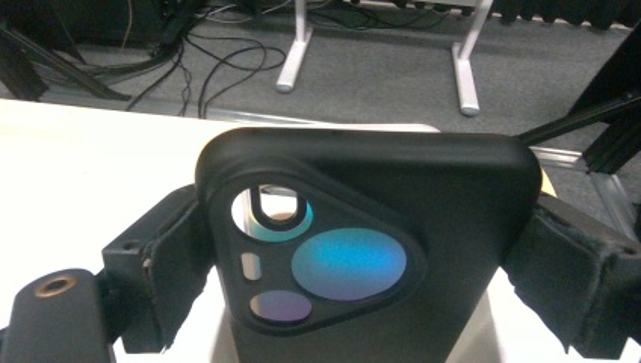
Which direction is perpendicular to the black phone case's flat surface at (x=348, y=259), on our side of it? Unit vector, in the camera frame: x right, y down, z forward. [0.01, 0.47, -0.88]
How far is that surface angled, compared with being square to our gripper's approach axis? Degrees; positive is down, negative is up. 10
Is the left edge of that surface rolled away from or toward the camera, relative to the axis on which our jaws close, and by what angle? 0 deg
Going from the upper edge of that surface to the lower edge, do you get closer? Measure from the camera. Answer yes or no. no
